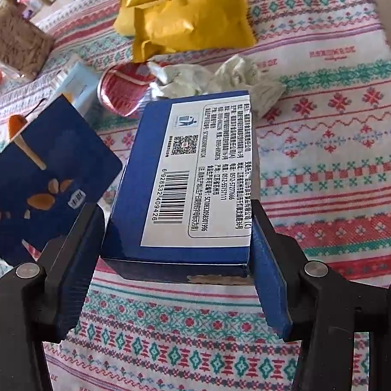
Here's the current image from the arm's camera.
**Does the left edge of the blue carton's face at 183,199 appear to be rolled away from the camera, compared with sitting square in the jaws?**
yes

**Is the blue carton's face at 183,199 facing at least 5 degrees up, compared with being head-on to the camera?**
yes

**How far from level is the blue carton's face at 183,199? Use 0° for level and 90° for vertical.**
19 degrees

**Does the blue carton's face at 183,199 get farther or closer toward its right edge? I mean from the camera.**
closer

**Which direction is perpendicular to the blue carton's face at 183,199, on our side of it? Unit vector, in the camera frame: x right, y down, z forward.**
x=-0.18, y=-0.44, z=-0.88

